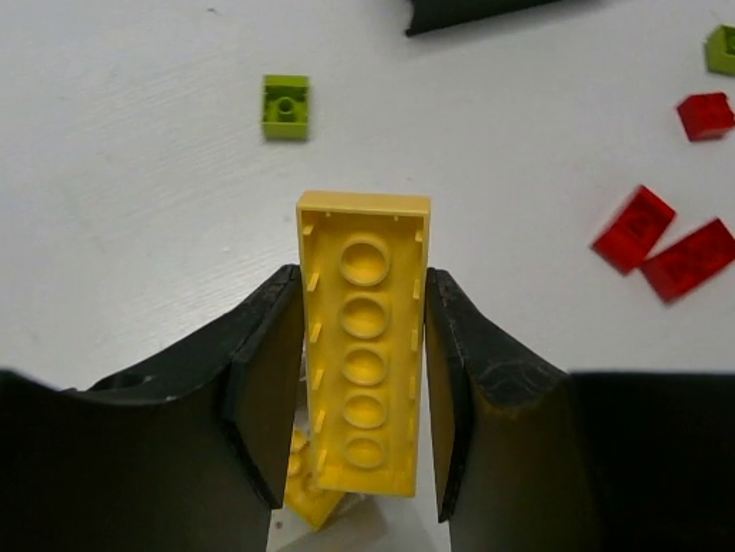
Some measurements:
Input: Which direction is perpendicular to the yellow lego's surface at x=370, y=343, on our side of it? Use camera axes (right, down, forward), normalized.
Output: x=-0.08, y=0.50, z=-0.86
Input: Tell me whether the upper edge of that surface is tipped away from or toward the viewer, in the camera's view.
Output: toward
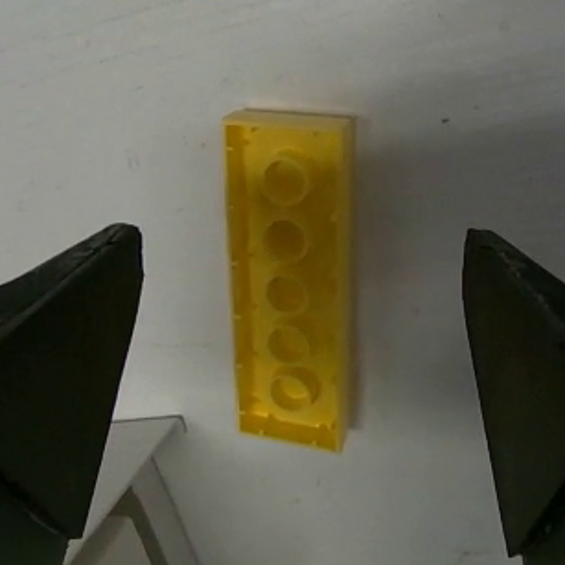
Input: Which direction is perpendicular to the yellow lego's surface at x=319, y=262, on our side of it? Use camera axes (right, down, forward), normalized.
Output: x=-0.35, y=0.47, z=-0.81
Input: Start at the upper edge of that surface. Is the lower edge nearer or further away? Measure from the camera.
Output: further away
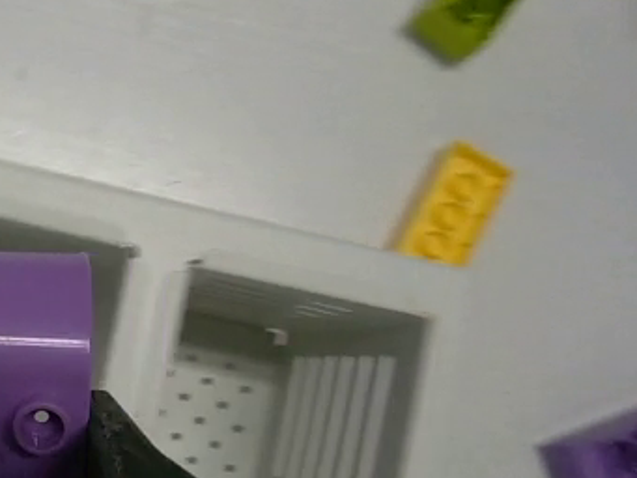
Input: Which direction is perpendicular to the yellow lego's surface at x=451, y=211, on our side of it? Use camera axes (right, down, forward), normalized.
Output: x=0.43, y=-0.11, z=-0.90
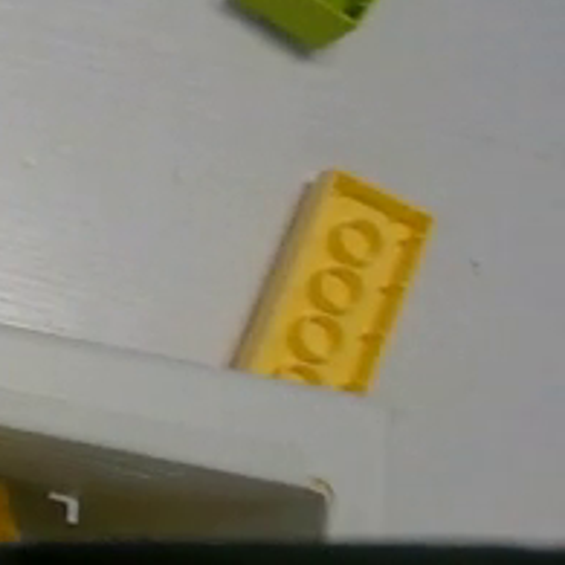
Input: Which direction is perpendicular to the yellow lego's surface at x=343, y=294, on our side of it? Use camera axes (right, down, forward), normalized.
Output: x=0.52, y=-0.18, z=-0.83
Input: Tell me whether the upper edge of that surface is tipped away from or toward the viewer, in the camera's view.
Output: away
